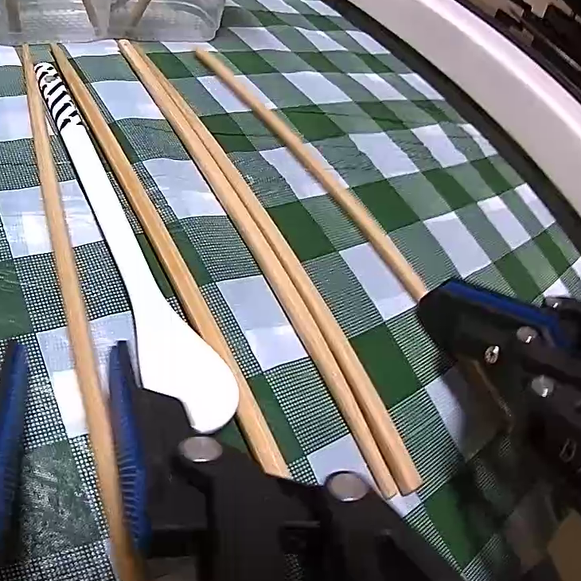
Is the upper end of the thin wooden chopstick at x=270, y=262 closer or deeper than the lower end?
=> Deeper
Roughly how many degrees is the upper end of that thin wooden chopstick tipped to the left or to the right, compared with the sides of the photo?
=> To the left by 30°
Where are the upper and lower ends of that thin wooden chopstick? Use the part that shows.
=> x=121, y=40 and x=389, y=498
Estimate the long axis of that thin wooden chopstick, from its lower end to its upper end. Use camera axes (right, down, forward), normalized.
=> (-0.48, -0.80, 0.37)
